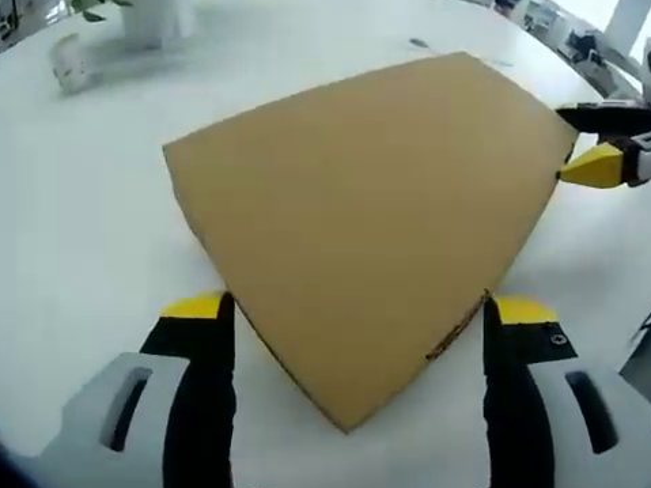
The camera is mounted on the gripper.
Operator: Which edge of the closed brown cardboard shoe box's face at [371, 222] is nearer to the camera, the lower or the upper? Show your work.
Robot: Normal (right, down, forward): [0.07, -0.45, -0.89]
Result: Lower
